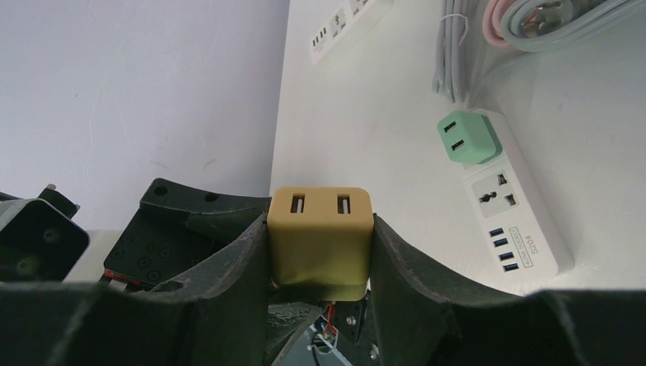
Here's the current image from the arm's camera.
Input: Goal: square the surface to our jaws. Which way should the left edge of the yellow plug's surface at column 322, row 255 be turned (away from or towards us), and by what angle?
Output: Turn it towards us by 2°
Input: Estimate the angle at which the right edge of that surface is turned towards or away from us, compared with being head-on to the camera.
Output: Towards us by 2°
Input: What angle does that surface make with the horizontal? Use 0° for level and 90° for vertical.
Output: 58°
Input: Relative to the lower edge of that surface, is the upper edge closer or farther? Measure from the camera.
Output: Closer
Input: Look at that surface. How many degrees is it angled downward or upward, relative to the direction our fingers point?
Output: Upward by 24°
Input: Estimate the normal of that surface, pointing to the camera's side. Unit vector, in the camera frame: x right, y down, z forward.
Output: (-0.03, 0.45, -0.89)
